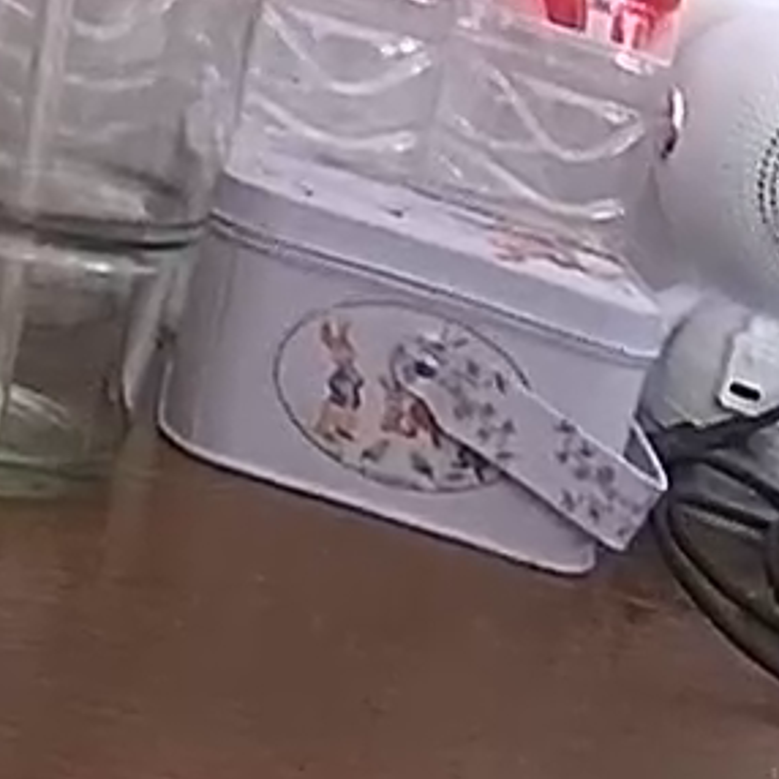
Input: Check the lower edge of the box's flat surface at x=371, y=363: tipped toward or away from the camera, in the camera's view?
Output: Away
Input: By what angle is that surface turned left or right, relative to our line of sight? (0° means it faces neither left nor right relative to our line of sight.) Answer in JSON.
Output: {"direction": "right", "degrees": 4}
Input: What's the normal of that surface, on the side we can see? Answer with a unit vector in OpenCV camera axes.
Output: x=0.08, y=0.26, z=-0.96
